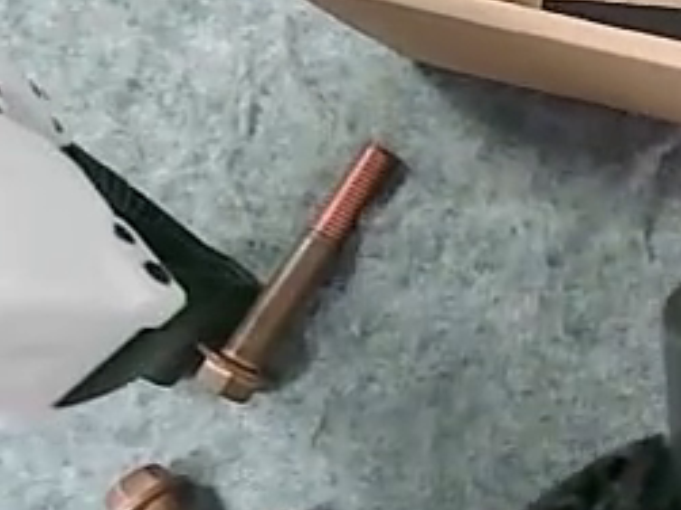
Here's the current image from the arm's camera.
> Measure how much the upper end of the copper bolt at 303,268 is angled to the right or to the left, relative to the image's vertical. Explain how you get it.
Ends: upper 386,148; lower 217,393
Result: 35° right
